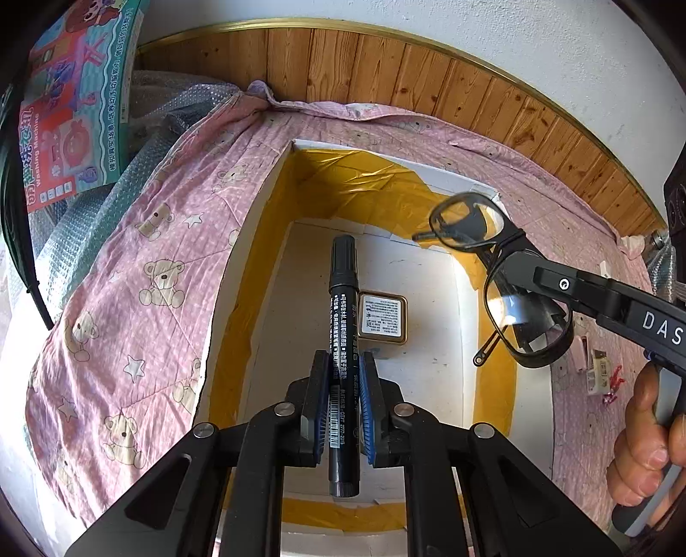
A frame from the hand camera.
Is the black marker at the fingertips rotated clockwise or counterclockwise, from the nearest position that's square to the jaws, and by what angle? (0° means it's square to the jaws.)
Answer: 0°
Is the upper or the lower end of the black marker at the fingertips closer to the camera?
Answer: lower
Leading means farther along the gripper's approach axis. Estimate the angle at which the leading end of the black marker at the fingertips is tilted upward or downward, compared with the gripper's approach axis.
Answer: 48° up
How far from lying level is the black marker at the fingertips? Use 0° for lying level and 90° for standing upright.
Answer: 0°
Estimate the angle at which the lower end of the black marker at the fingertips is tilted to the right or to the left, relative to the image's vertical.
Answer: 0°
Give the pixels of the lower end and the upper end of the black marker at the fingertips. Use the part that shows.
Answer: (343,497) and (344,234)
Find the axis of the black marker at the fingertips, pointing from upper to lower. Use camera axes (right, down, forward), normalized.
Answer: (0.00, 0.87, -0.49)
